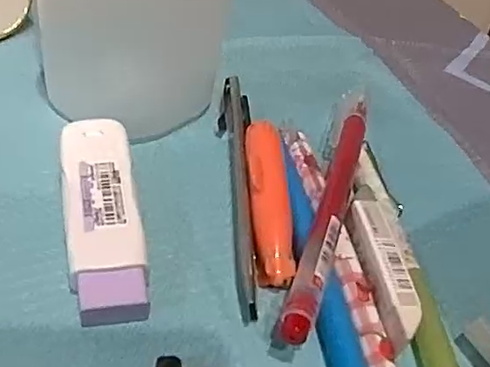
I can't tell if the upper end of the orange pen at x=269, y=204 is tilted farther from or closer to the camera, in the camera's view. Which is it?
Farther
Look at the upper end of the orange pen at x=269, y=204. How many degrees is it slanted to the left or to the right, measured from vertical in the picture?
Left by 6°
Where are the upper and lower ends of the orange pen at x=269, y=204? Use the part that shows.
x=259, y=121 and x=277, y=287
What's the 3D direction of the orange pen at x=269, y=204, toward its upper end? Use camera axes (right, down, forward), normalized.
(-0.06, -0.78, 0.63)
